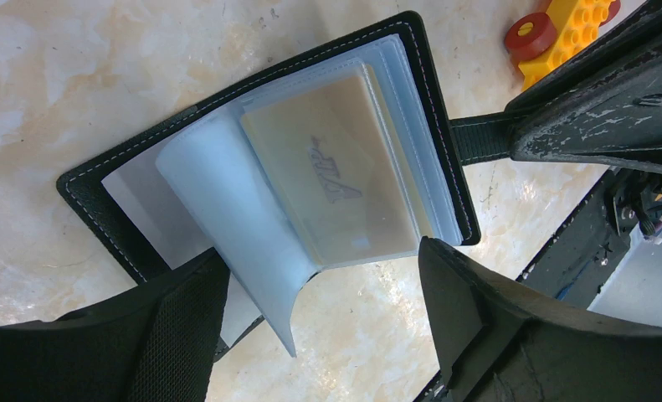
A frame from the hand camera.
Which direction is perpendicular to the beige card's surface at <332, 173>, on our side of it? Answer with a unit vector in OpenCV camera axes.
(-0.17, 0.53, -0.83)

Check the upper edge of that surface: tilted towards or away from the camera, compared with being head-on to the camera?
towards

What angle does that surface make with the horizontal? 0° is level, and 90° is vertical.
44°

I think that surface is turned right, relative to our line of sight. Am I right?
no

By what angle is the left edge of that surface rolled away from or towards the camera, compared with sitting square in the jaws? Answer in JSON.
{"direction": "away", "degrees": 10}

